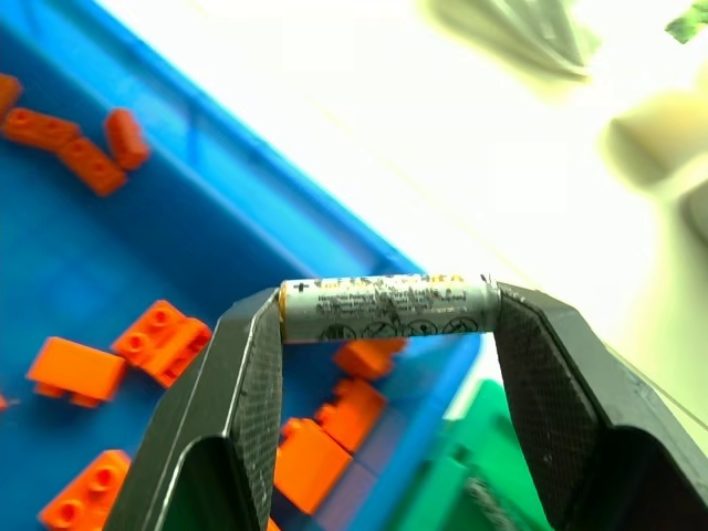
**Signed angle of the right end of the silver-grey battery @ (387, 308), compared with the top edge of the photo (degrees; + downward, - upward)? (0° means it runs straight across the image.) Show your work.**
Ends: right (499, 303); left (279, 311)
Result: -2

